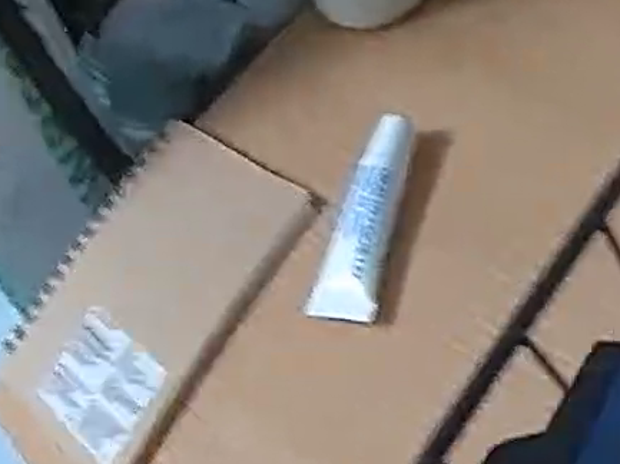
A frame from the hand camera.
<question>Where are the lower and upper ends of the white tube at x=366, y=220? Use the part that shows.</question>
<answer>x=337, y=326 and x=399, y=115</answer>
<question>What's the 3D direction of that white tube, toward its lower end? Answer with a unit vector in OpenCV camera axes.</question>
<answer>(-0.31, 0.88, -0.36)</answer>
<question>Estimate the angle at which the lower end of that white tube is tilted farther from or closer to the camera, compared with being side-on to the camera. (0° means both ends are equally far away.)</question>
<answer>24° closer</answer>
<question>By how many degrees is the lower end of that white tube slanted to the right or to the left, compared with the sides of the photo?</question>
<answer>17° left</answer>
